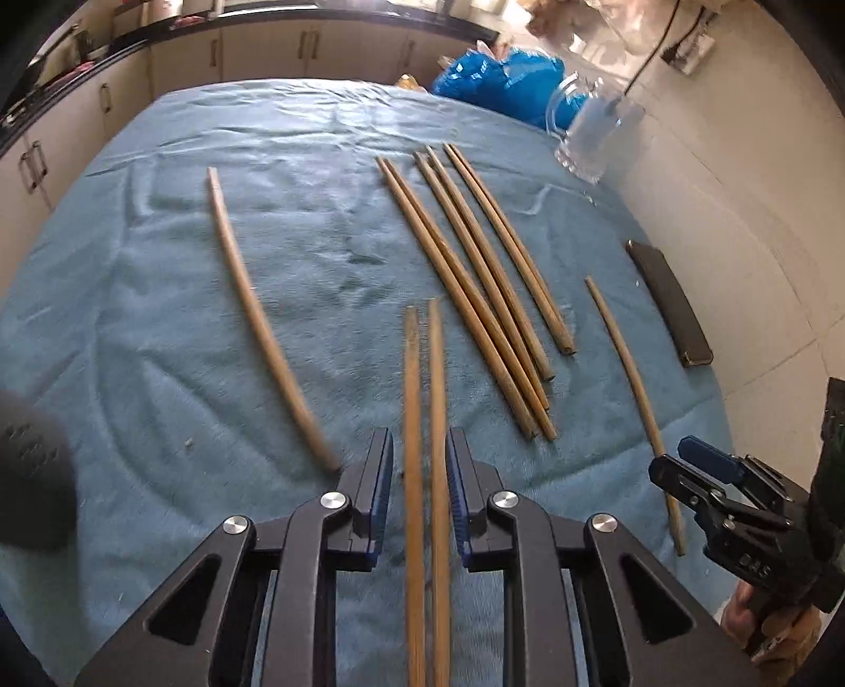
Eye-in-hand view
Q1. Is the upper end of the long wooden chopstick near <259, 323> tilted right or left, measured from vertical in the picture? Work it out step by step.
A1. Ends: upper <208, 168>; lower <335, 471>
Result: left

